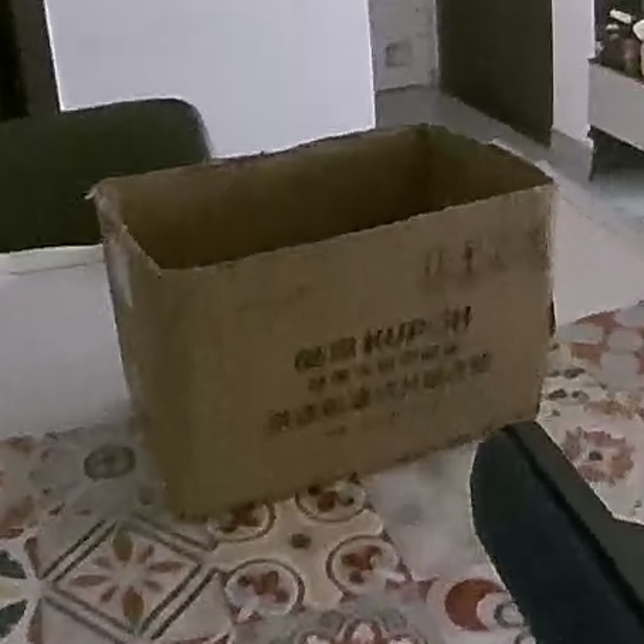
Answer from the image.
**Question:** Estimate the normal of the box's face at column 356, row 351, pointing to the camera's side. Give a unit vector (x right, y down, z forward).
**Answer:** (0.39, 0.44, -0.81)

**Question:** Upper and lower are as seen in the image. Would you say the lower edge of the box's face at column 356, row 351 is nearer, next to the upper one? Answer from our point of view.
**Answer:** no

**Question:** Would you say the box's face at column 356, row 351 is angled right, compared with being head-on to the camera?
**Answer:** yes

